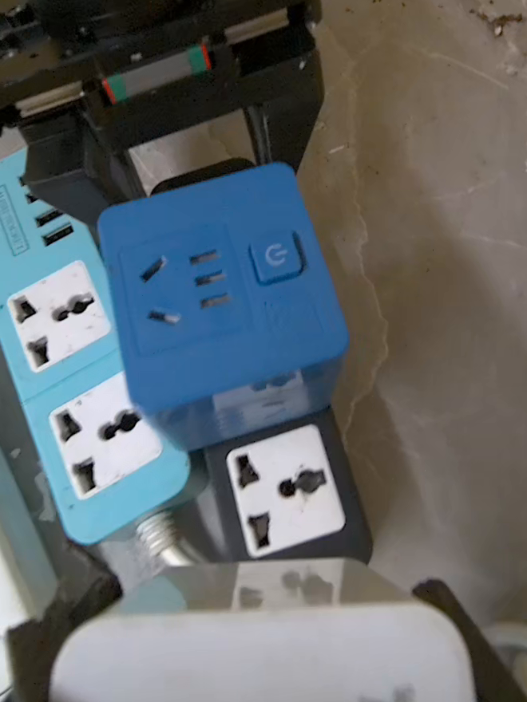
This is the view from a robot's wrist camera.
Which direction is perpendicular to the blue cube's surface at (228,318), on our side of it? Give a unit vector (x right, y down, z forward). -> x=-0.04, y=-0.27, z=-0.96
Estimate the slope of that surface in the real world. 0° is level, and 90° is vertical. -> 1 deg.
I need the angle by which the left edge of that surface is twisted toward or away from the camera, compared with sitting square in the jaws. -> 3 deg away.
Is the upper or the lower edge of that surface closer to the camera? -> Lower.
